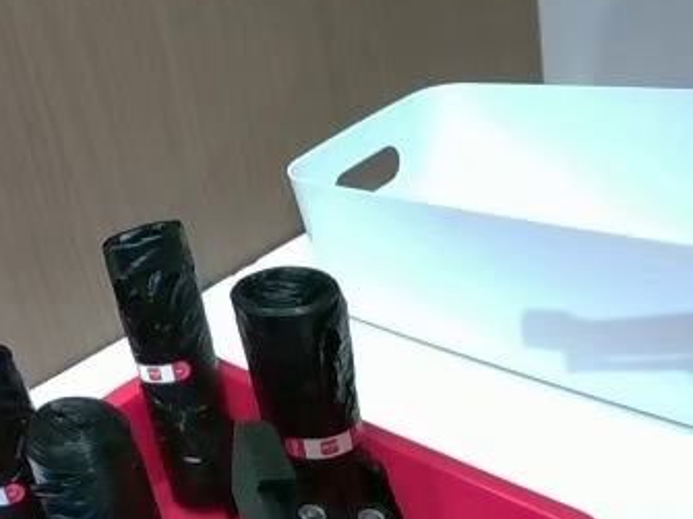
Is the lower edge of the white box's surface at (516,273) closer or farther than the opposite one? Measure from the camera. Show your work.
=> Normal (right, down, forward): [-0.61, 0.52, -0.60]
Result: Farther
